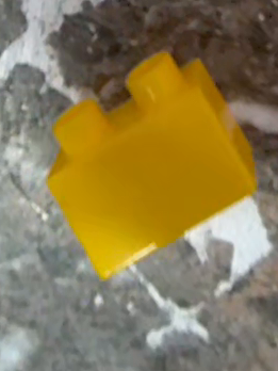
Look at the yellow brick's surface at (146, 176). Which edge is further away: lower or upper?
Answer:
Lower
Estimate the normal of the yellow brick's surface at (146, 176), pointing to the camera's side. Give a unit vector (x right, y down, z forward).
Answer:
(-0.11, 0.44, -0.89)
